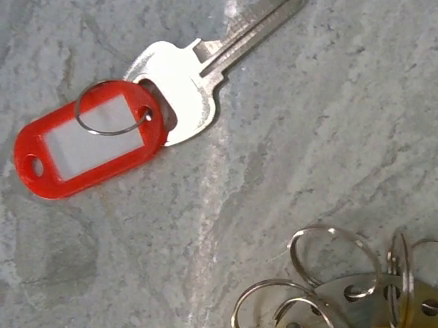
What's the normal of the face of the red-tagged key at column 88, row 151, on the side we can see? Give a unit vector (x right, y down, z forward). [-0.44, 0.08, -0.89]
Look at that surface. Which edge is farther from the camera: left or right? left
